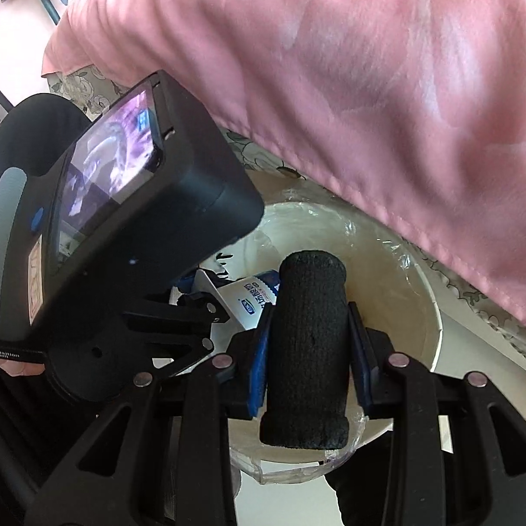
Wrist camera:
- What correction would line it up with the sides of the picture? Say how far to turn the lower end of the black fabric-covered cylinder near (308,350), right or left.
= turn it 3° right
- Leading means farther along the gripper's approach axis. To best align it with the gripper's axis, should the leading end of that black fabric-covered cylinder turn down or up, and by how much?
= turn it 34° down
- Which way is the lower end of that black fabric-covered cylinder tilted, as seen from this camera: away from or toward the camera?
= toward the camera
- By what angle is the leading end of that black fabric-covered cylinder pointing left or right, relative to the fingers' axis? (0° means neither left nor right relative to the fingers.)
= 4° right
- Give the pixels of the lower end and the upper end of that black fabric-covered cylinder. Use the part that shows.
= (302,448) and (314,250)
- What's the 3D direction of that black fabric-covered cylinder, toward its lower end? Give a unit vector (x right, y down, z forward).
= (-0.16, 0.79, -0.59)
